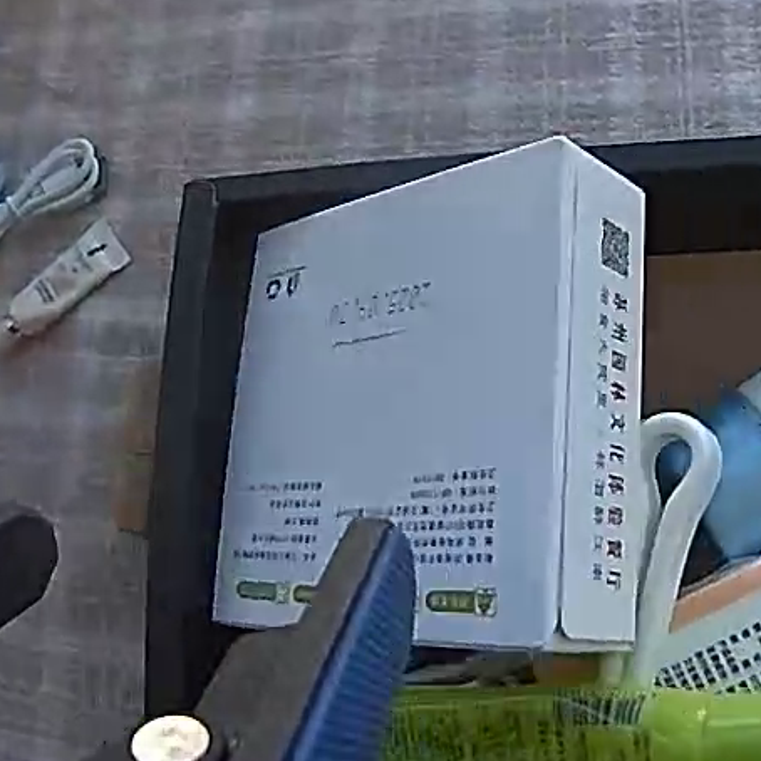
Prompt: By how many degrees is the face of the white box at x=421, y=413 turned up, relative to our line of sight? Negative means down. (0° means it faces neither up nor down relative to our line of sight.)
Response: 14

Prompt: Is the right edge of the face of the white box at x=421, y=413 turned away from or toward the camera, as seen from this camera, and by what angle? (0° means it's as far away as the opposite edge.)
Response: Toward the camera by 43 degrees

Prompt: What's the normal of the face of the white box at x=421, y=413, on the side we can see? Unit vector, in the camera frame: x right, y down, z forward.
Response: (-0.70, -0.21, -0.69)

